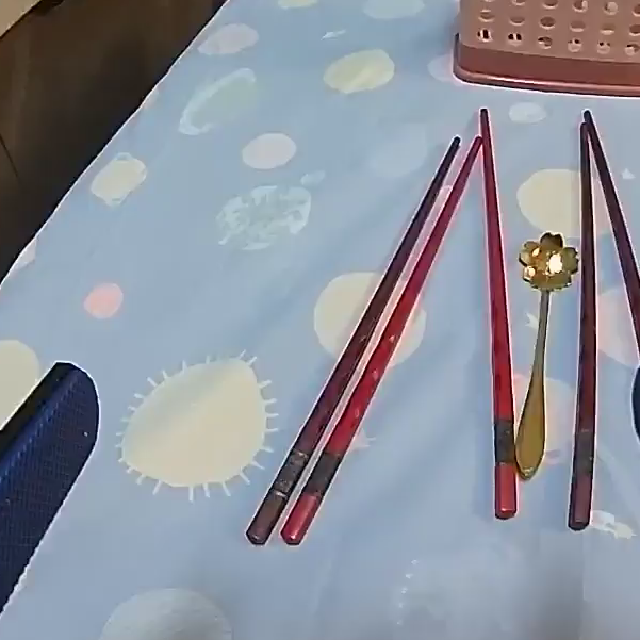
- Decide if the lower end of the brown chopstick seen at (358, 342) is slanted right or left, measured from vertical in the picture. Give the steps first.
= Ends: lower (252, 543); upper (459, 137)
Result: Left
